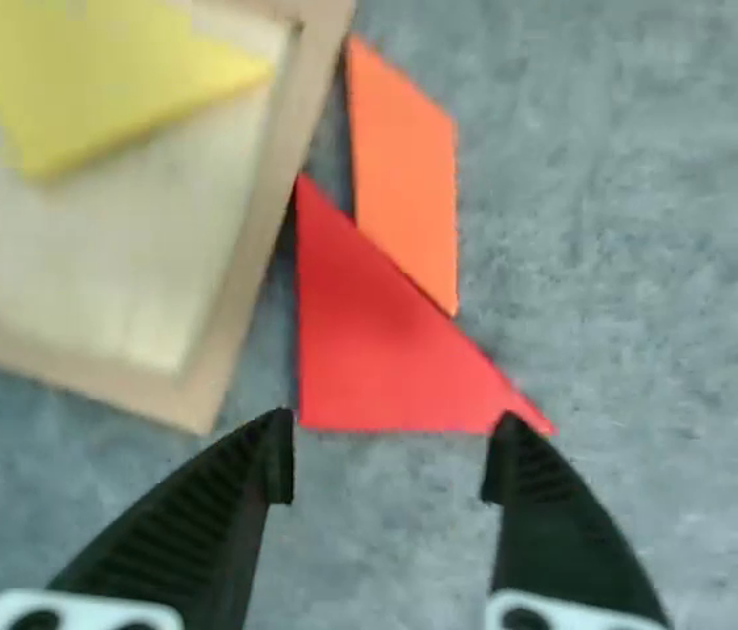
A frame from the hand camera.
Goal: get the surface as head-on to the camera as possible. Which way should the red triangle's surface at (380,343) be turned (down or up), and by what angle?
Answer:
Turn it 10 degrees up
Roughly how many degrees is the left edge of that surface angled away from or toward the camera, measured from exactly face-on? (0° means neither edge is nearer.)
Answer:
2 degrees toward the camera
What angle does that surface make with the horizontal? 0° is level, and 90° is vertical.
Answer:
0 degrees
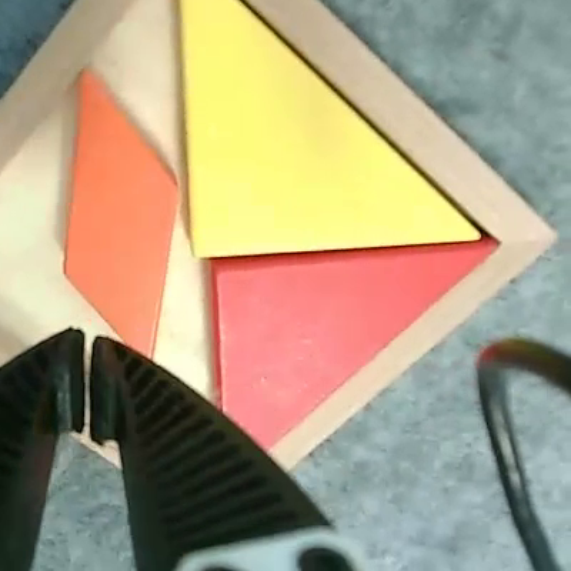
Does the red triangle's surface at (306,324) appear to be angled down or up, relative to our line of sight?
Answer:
Down
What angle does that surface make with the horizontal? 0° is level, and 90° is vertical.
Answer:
2 degrees
